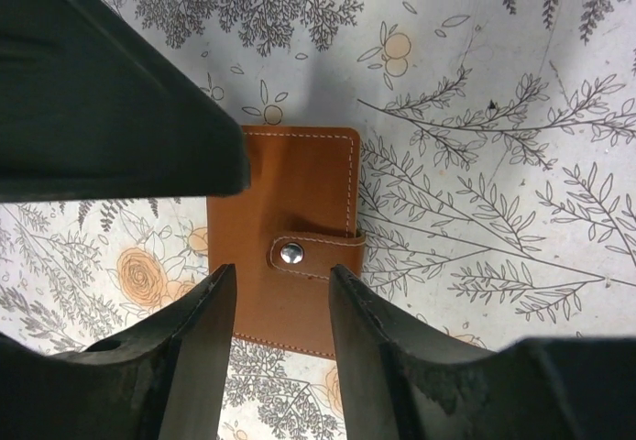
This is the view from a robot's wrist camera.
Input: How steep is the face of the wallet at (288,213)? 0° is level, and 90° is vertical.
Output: 5°.
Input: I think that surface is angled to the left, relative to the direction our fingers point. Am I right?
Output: Yes.
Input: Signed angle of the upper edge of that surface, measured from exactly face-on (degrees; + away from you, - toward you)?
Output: -11
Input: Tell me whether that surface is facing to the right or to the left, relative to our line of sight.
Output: Left.
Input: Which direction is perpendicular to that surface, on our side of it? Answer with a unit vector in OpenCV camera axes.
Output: (-0.26, 0.20, -0.94)
